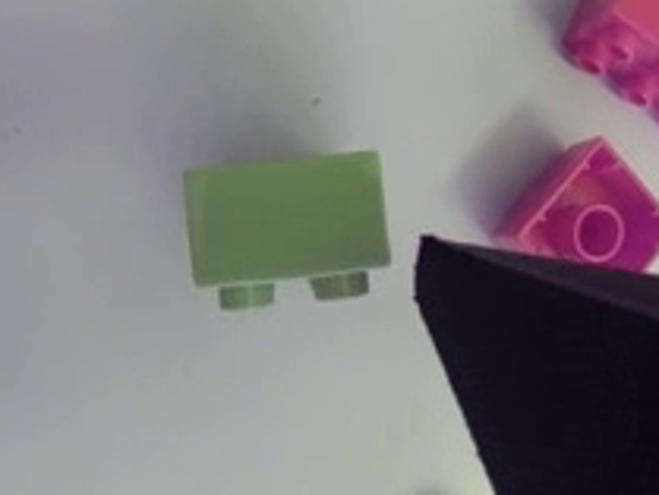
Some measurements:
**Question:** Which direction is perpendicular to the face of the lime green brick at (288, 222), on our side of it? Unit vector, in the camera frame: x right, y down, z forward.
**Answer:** (0.08, 0.03, -1.00)

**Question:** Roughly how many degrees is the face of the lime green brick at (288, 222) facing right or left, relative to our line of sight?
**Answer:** right by 1°

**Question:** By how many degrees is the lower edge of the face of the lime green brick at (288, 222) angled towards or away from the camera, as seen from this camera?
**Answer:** 0°

